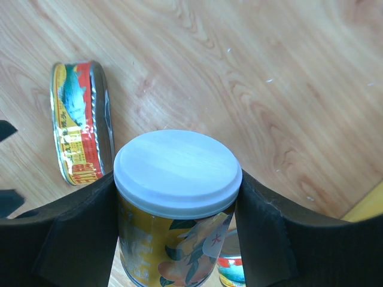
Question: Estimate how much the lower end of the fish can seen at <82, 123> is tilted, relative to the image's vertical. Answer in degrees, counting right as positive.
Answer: 6

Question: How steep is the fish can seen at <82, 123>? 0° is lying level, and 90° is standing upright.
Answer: 4°.

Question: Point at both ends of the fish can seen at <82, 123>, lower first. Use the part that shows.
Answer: <88, 182> and <75, 60>

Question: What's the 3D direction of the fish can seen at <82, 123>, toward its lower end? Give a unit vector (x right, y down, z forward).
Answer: (0.09, 0.99, 0.04)

